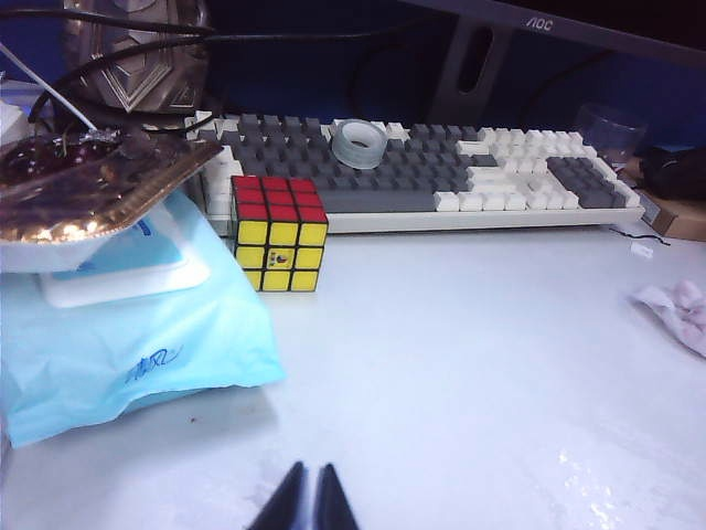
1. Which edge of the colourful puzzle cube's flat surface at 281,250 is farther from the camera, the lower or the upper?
Lower
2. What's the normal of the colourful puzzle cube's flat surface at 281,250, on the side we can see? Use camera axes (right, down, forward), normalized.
[0.17, 0.68, -0.72]
